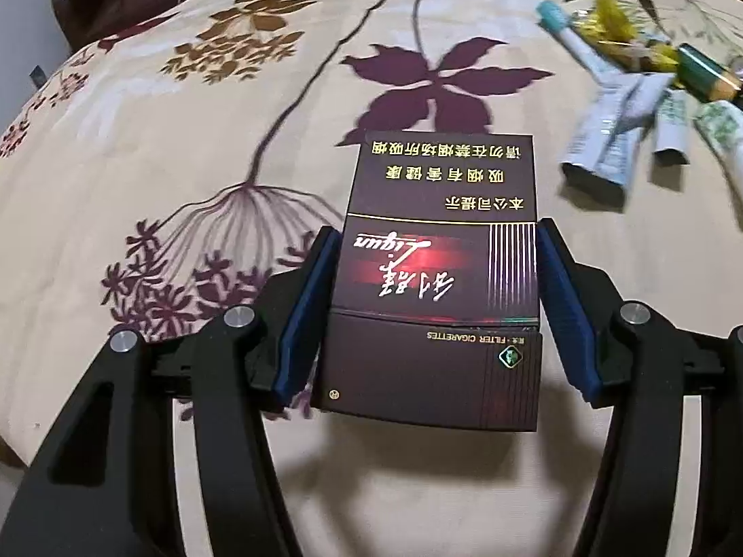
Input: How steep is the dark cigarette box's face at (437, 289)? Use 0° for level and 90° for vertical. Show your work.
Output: Normal (right, down, forward): (-0.16, -0.34, -0.93)
Up: (-0.20, -0.43, -0.88)
Result: 6°
